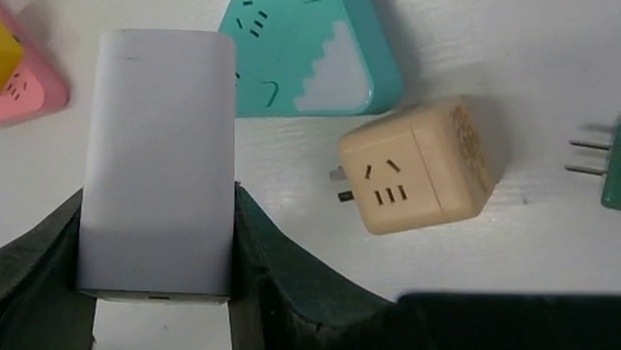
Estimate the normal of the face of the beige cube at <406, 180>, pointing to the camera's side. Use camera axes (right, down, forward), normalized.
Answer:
(-0.43, 0.25, -0.87)
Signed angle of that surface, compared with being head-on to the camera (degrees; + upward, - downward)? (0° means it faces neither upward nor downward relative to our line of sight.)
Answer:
-16
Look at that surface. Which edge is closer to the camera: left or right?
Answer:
The right edge.
